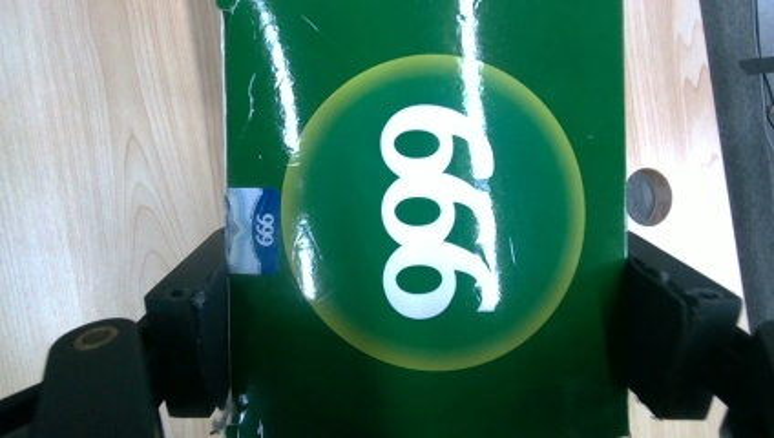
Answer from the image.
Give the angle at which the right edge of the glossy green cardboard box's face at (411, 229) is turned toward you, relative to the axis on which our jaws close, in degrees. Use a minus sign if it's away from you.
-1
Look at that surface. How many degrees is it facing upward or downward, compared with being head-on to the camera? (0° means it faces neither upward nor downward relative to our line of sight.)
4° down.
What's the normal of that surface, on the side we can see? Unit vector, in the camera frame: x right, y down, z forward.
x=0.02, y=0.04, z=-1.00
